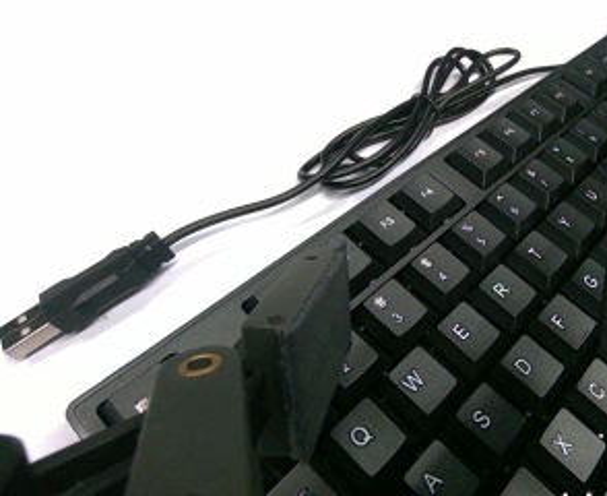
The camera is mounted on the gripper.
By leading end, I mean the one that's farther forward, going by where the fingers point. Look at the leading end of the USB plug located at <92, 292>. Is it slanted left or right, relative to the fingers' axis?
right
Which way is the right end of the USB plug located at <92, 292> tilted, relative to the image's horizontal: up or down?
up
